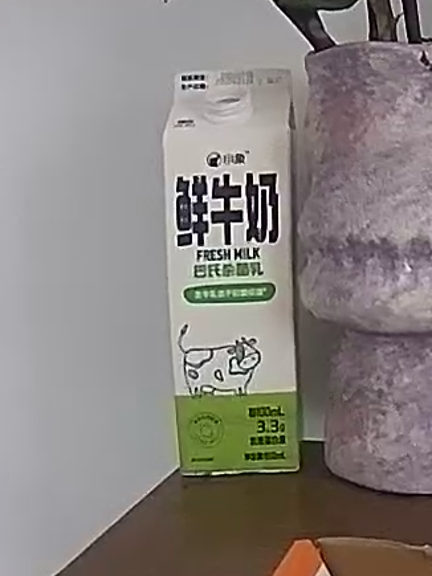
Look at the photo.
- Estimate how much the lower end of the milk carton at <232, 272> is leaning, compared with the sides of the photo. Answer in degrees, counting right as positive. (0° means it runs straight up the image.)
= 2
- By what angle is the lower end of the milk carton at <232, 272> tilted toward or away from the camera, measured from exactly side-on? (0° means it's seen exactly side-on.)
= away by 7°
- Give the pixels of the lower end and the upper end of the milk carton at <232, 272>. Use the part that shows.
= <241, 473> and <230, 70>
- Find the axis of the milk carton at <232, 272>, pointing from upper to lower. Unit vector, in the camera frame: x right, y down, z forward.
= x=0.05, y=0.99, z=0.12
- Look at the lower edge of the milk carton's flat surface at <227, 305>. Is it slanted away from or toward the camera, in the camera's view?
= away
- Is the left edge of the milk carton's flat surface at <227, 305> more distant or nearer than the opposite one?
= more distant
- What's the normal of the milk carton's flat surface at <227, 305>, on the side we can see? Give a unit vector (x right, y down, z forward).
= x=-0.15, y=0.13, z=-0.98
